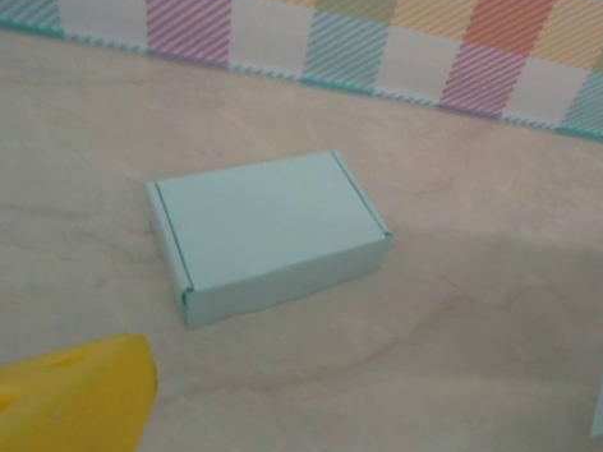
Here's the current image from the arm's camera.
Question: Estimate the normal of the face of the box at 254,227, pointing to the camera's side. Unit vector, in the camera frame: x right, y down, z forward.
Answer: [0.13, -0.64, -0.75]

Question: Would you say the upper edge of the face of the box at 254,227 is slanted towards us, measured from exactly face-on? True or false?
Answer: false

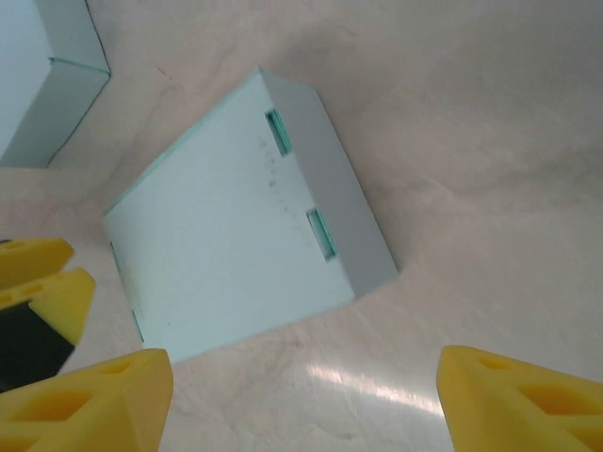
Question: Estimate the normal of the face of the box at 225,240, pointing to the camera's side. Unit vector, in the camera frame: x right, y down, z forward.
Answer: [-0.55, 0.09, -0.83]

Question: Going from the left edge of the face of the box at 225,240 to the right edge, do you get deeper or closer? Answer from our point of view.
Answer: closer

